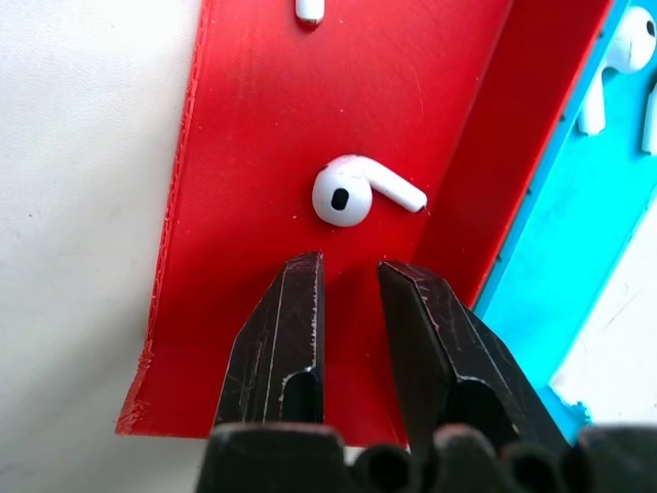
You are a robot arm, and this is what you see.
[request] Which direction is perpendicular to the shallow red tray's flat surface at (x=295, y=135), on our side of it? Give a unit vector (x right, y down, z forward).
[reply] [0.21, 0.34, -0.92]
